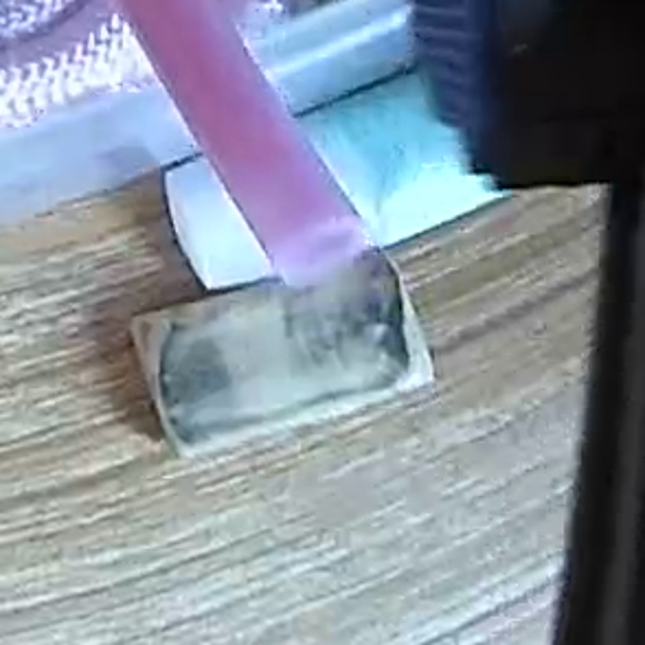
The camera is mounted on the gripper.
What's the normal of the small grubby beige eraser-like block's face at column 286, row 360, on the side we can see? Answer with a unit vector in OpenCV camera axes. (0.16, -0.03, -0.99)
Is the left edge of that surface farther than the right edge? no
